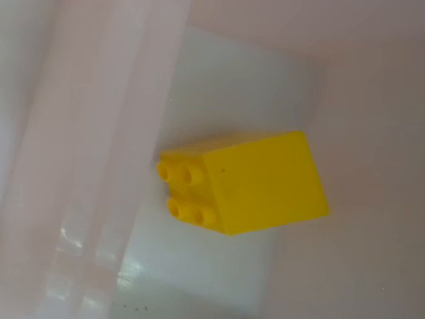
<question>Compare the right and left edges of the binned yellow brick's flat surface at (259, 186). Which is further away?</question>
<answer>the right edge</answer>
